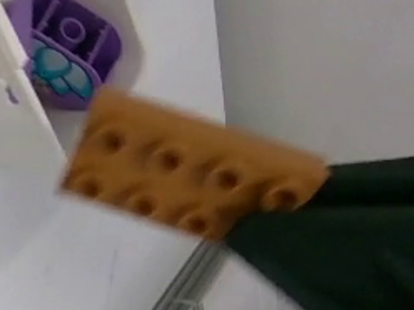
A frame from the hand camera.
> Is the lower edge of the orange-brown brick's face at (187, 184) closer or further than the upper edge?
Further
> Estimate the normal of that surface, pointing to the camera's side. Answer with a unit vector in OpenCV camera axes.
x=0.15, y=0.24, z=-0.96
